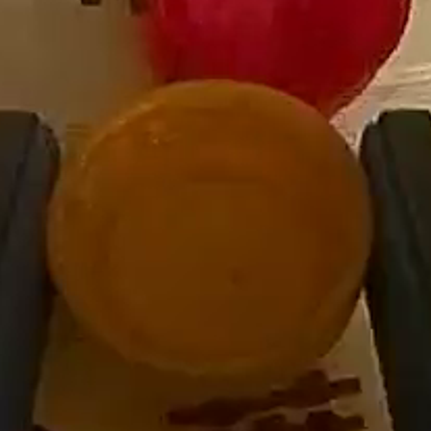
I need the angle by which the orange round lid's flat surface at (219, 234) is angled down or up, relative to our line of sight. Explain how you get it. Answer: Normal (right, down, forward): (0.01, -0.14, -0.99)
Result: Up by 7°.
